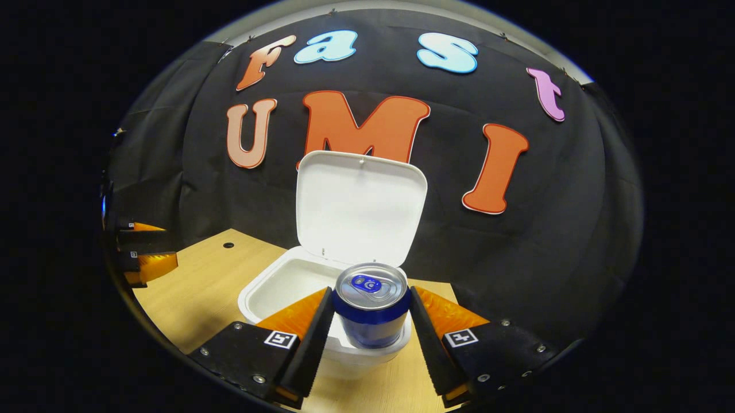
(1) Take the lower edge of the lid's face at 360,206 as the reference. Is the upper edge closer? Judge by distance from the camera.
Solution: Yep.
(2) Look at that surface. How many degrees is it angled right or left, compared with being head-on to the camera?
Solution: Left by 14°.
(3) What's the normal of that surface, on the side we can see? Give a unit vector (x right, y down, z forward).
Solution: [-0.19, 0.30, -0.93]
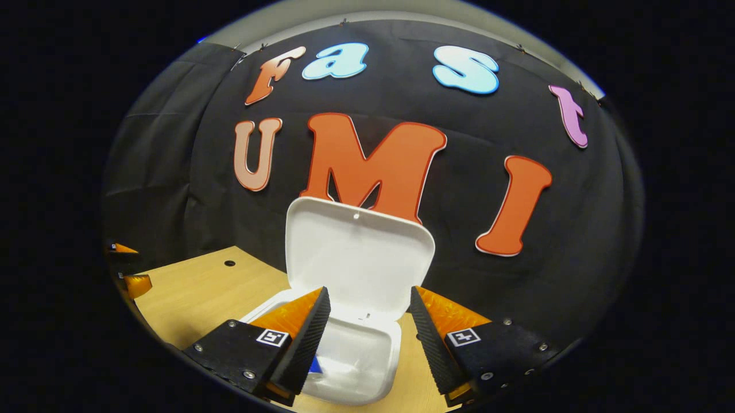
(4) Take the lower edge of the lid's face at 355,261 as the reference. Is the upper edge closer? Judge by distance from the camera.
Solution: Yep.
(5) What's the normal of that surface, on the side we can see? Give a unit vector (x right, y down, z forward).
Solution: [-0.28, 0.18, -0.94]
